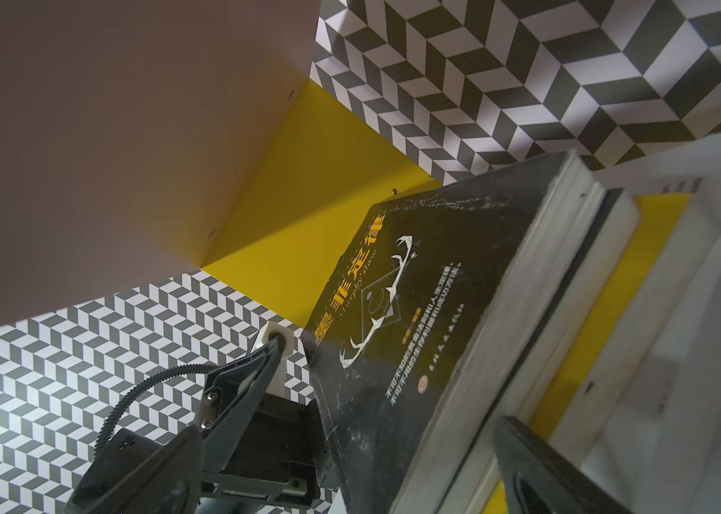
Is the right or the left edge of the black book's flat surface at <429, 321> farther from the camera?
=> Left
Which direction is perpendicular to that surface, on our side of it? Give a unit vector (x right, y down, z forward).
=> x=-0.84, y=-0.48, z=-0.27
